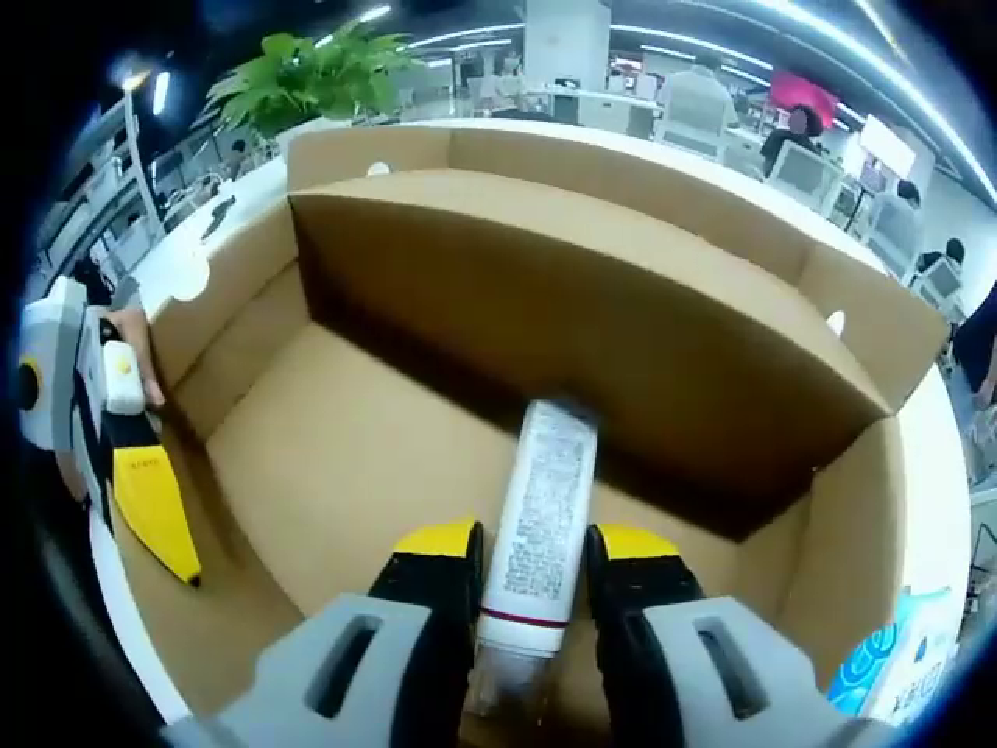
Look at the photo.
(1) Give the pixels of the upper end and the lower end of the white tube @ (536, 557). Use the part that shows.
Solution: (566, 403) and (499, 705)
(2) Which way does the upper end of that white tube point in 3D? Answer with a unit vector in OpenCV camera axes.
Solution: (0.25, -0.78, 0.57)
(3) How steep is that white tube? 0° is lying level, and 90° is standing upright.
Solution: 1°
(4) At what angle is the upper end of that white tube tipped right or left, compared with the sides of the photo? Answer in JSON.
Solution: {"direction": "right", "degrees": 12}
